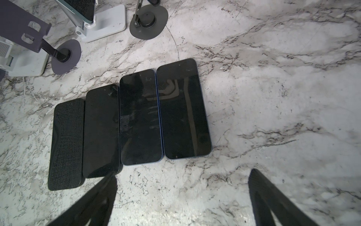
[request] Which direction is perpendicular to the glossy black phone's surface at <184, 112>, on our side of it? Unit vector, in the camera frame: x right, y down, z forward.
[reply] x=-0.18, y=-0.19, z=-0.96
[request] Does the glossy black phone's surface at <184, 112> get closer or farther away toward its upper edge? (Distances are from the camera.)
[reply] Farther away
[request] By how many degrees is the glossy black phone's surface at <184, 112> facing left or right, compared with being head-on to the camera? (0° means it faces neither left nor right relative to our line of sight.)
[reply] 9° left
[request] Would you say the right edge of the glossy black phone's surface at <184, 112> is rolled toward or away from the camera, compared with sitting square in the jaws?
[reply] Toward the camera
